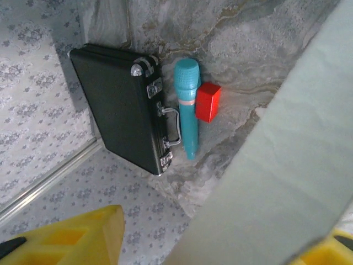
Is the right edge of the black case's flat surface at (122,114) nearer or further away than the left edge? Nearer
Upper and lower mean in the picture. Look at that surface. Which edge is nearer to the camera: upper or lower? Upper
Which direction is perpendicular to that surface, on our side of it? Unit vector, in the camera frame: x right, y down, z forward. x=-0.55, y=0.58, z=-0.60
